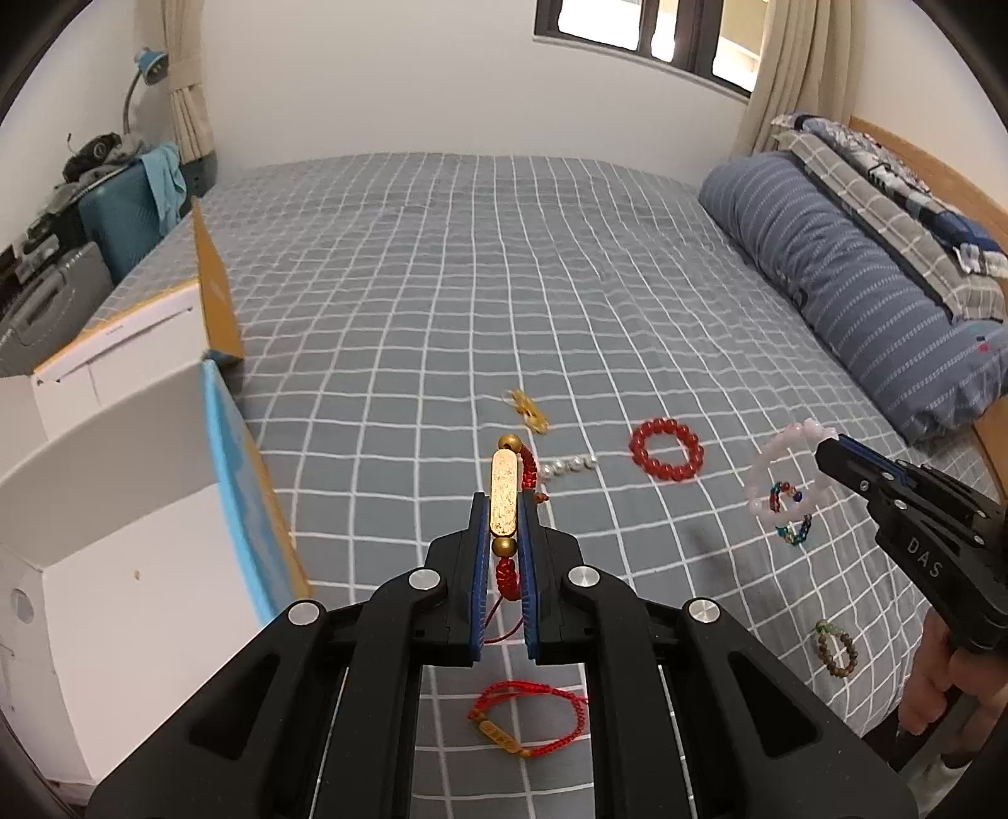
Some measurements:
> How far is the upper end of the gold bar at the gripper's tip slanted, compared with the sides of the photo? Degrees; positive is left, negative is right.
-1
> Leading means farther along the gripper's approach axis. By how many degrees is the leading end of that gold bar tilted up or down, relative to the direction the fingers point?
up by 30°
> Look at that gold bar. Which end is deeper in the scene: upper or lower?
the upper end
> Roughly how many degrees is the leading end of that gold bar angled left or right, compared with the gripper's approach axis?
right by 2°
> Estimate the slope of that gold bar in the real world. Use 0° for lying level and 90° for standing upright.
2°
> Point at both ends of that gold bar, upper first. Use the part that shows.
<505, 448> and <503, 537>
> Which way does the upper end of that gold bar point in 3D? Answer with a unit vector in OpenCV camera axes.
(0.02, -0.70, 0.71)
